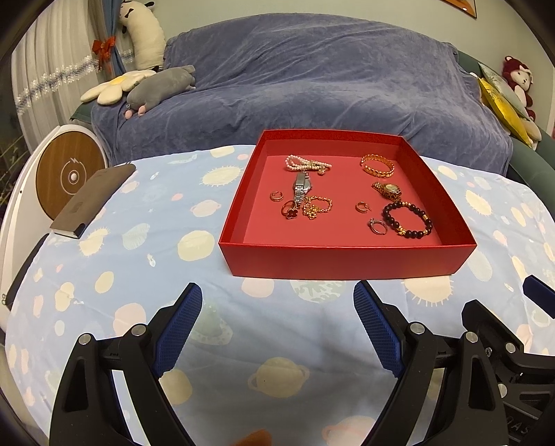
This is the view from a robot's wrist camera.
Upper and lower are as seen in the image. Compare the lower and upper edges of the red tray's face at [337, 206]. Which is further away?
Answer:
Upper
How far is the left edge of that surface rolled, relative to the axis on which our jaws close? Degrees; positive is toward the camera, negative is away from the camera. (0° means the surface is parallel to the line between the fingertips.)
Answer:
-5
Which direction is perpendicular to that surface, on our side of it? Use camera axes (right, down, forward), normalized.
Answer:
(-0.08, -0.69, -0.72)
